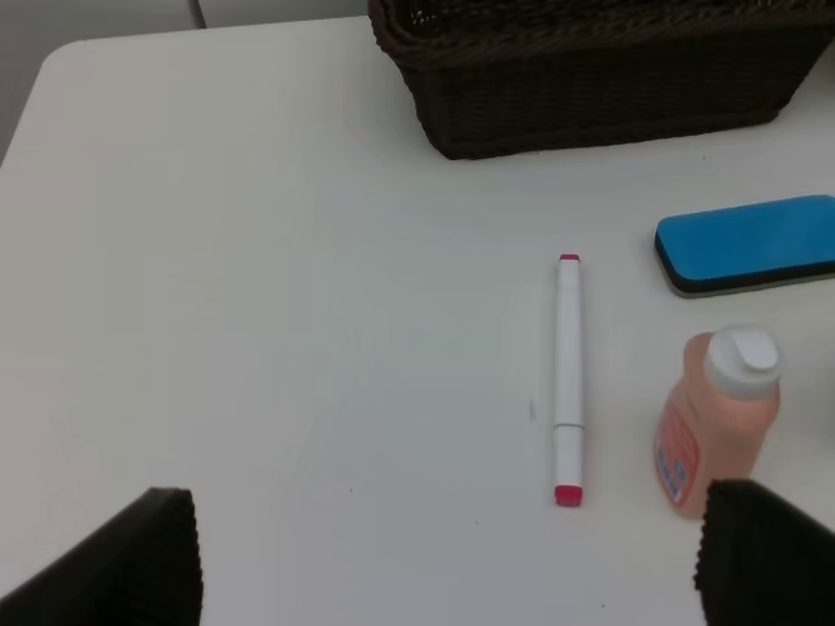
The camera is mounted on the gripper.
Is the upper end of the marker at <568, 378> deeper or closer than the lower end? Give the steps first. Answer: Ends: upper <570, 254>; lower <567, 506>
Axis, lower to upper (right, down, forward): x=0.13, y=-0.77, z=0.63
Result: Deeper
